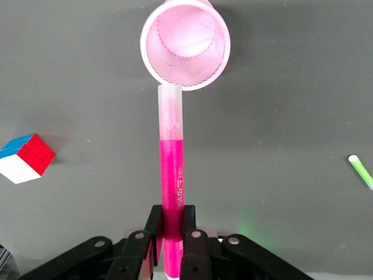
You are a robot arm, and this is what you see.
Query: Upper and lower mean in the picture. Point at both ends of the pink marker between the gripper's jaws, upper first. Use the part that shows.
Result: (171, 84) and (173, 279)
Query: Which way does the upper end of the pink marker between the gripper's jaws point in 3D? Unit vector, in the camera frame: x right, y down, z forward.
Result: (-0.01, -1.00, -0.07)
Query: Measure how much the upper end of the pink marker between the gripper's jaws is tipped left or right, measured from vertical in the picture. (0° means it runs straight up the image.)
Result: left by 1 degree
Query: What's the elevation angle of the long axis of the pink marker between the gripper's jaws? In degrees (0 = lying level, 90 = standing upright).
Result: 35 degrees
